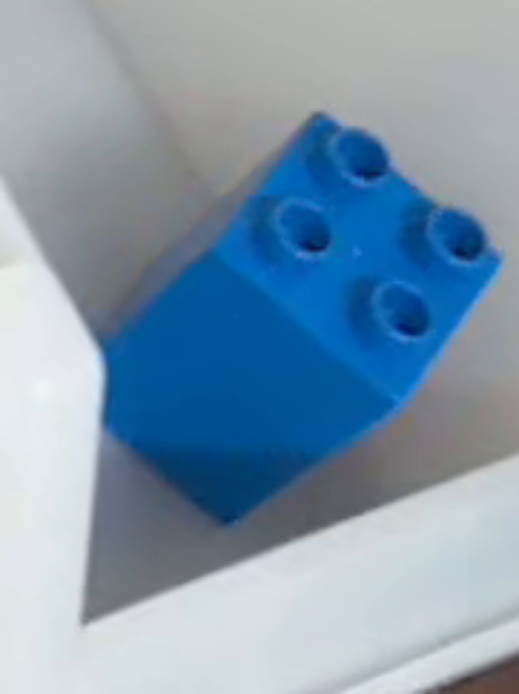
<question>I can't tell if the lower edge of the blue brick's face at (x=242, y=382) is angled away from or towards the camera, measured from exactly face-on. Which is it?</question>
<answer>away</answer>
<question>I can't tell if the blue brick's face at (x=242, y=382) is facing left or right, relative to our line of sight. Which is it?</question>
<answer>left</answer>
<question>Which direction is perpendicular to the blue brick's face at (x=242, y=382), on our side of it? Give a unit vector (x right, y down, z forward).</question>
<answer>(-0.40, 0.58, -0.71)</answer>
